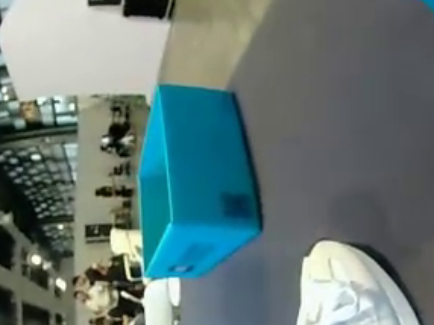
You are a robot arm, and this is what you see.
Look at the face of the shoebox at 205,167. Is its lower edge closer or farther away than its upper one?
Closer
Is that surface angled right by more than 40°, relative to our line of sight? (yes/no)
No
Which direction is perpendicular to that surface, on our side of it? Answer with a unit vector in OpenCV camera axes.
x=0.33, y=-0.53, z=-0.78
